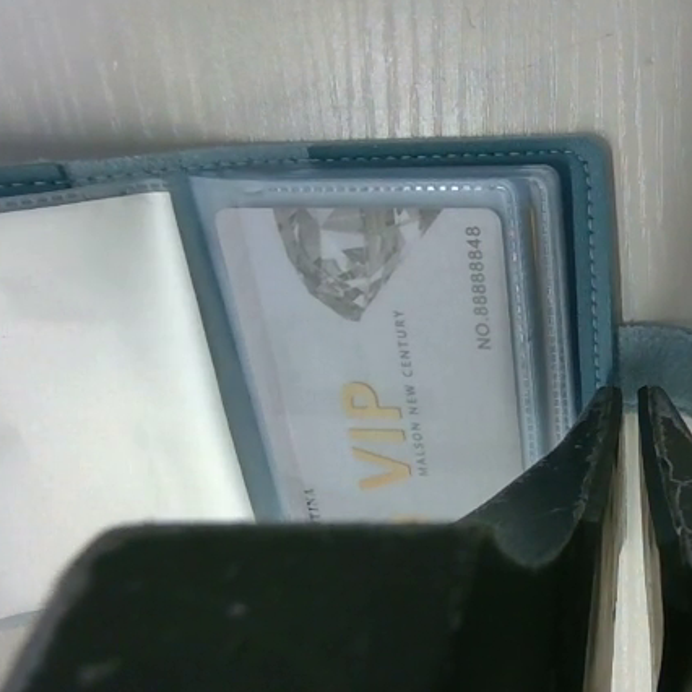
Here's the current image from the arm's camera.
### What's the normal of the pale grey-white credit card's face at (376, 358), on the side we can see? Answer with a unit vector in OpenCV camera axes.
[-0.38, 0.43, -0.82]

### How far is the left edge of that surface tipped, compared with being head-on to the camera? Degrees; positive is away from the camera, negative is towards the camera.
23

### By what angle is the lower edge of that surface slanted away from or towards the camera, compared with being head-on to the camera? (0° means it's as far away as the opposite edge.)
away by 28 degrees

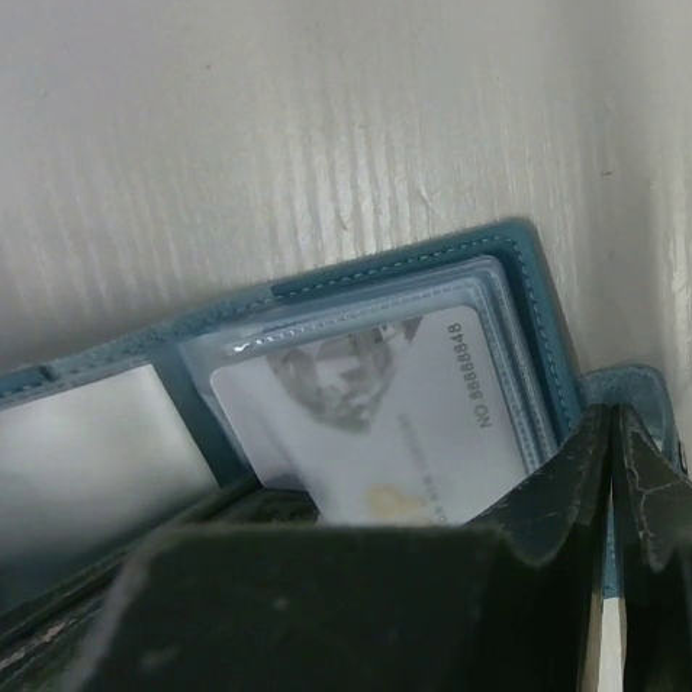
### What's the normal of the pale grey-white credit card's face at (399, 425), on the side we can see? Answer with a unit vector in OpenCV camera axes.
[-0.21, 0.29, -0.93]

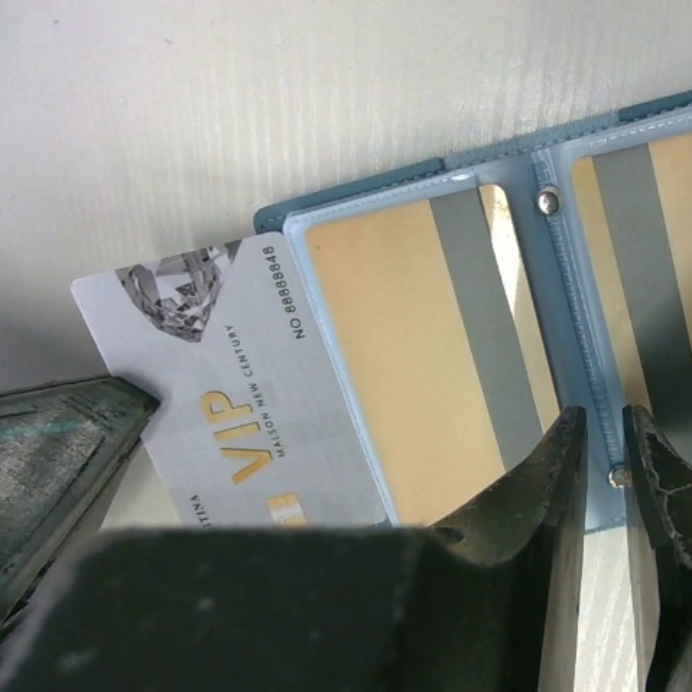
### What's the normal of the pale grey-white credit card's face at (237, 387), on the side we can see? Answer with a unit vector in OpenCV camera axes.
[-0.38, 0.22, -0.90]

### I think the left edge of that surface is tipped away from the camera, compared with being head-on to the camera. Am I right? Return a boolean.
true

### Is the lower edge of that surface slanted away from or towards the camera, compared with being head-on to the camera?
away

